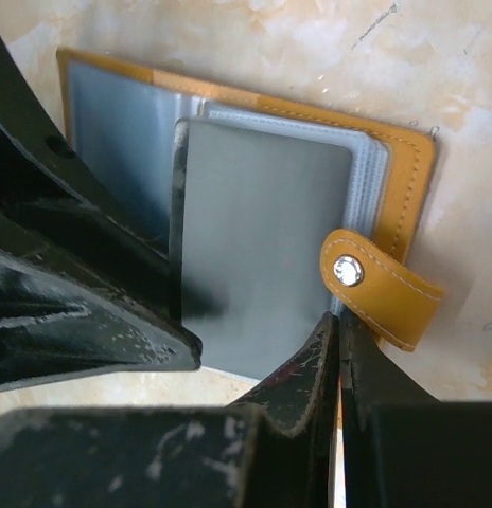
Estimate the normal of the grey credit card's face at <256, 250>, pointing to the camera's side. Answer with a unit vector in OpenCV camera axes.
(-0.38, 0.26, -0.89)
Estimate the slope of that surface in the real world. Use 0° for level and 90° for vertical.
17 deg.
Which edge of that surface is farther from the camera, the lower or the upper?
The lower edge.
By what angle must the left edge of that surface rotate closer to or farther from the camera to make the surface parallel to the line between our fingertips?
Turn it 10 deg closer to the camera.
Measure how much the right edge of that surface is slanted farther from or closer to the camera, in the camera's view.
22 deg closer to the camera.
